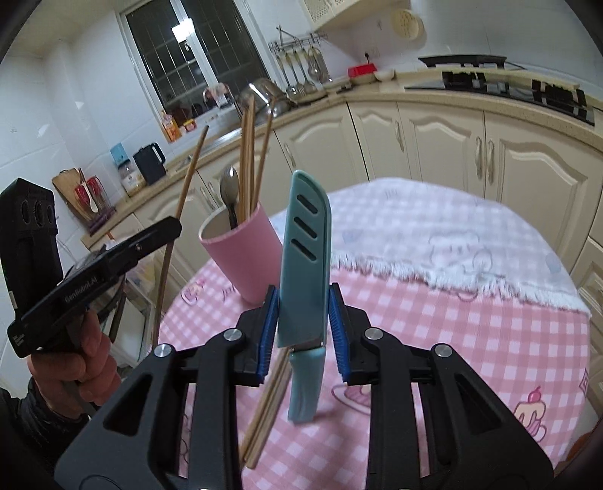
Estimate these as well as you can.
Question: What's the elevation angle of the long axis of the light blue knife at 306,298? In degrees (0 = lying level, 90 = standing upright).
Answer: 53 degrees

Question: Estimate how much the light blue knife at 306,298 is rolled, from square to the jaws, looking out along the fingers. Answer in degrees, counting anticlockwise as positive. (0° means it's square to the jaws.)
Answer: 0

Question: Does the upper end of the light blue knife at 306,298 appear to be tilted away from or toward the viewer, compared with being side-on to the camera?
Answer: toward

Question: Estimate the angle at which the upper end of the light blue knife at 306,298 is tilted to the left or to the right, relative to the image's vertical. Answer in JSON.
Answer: {"direction": "none", "degrees": 0}

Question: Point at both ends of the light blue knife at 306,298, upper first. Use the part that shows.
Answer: 306,170 and 306,423

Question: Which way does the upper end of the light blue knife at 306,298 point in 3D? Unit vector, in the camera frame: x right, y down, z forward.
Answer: x=-0.01, y=-0.99, z=-0.15

